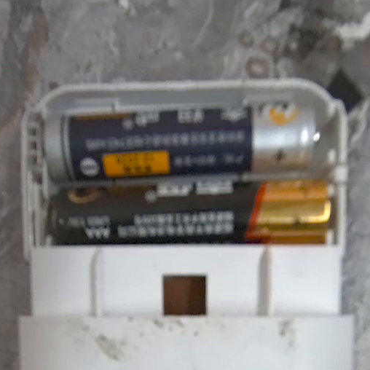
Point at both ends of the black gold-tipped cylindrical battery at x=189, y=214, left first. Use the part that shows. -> x=46, y=215 and x=333, y=214
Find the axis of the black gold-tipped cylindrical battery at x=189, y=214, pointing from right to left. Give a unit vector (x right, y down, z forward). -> (-1.00, 0.01, 0.01)
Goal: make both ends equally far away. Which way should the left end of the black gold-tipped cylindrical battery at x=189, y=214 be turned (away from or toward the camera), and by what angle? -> 0°
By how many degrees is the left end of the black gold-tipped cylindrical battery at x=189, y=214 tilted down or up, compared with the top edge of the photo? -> 0°
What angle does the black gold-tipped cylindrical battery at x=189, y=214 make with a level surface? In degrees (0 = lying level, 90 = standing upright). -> 0°
